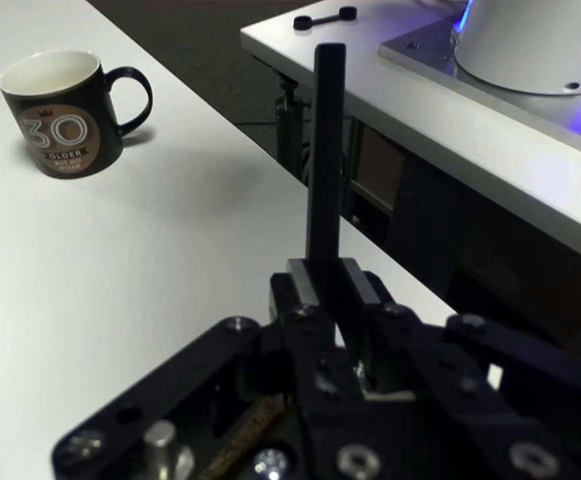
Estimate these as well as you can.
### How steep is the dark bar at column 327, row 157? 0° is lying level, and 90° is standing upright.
47°.

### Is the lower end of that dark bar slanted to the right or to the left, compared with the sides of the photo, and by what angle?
Left by 2°.

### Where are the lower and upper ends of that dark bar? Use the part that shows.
column 323, row 262 and column 331, row 43

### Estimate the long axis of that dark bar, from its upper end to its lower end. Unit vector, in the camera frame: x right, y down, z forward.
x=-0.03, y=1.00, z=0.06

